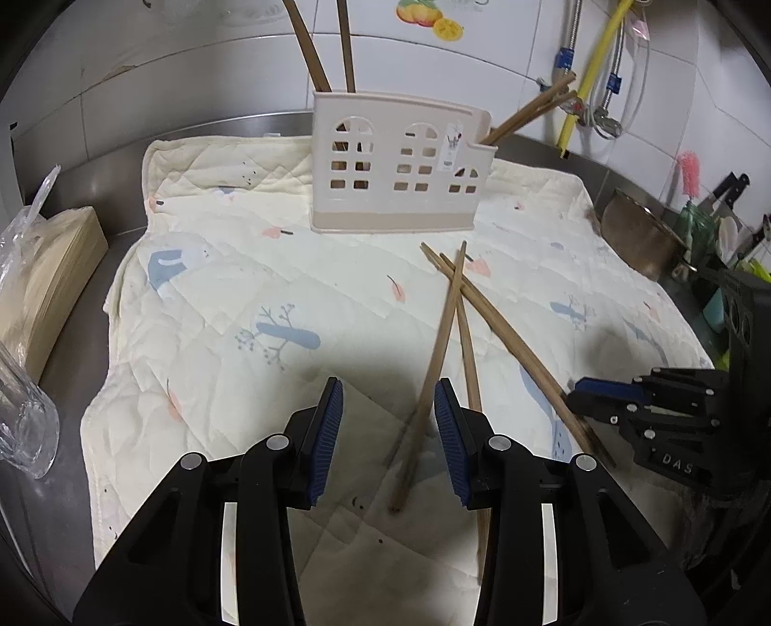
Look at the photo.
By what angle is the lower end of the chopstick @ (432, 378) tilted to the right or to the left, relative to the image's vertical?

To the left by 14 deg.

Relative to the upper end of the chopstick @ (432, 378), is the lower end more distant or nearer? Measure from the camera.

Nearer.

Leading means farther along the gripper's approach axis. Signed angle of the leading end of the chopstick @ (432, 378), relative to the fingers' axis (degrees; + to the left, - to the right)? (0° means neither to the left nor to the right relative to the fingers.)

-20

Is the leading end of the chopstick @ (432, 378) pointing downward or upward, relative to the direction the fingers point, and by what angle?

Upward by 30 deg.

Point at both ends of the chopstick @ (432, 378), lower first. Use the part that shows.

(393, 511) and (463, 240)

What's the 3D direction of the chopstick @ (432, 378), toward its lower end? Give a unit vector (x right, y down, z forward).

x=-0.30, y=0.68, z=-0.67

